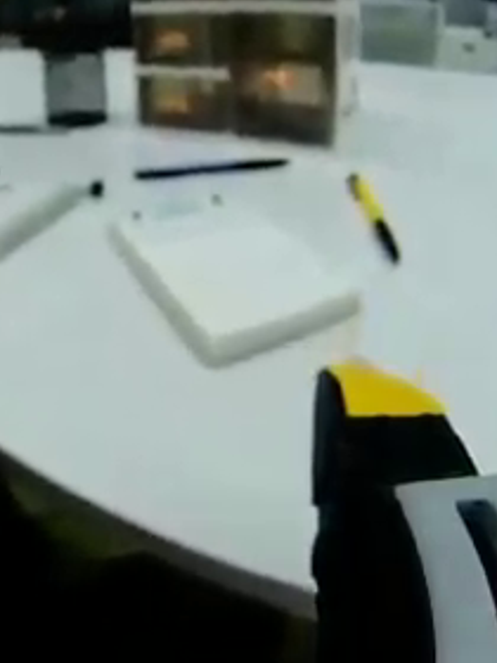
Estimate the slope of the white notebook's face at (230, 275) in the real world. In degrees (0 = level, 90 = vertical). 0 deg
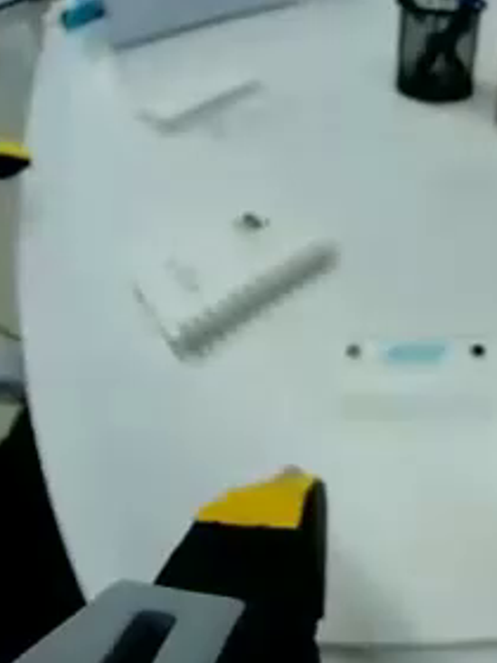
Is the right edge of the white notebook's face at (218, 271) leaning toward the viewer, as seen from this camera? yes
